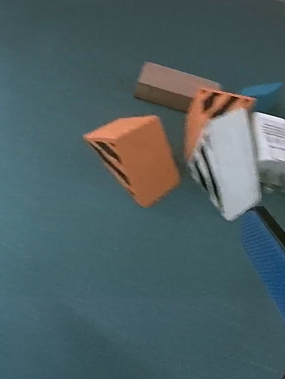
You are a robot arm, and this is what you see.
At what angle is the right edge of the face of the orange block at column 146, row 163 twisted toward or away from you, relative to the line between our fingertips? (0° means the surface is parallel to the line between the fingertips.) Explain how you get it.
Normal (right, down, forward): (0.56, 0.24, -0.79)
Line between the fingertips: (1.00, -0.01, 0.10)
Result: Away by 29°.
